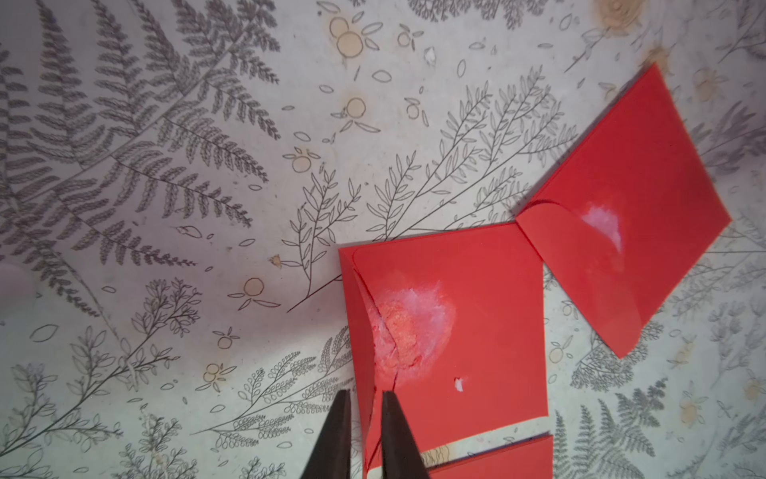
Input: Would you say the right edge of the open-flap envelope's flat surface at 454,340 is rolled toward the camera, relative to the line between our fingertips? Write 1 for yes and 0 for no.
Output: 0
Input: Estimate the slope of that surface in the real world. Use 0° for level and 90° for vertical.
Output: 1°.
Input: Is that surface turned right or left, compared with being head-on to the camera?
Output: Right.
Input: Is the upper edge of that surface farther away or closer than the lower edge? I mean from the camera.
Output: Closer.
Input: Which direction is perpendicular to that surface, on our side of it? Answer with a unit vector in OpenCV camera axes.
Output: (0.22, 0.11, -0.97)
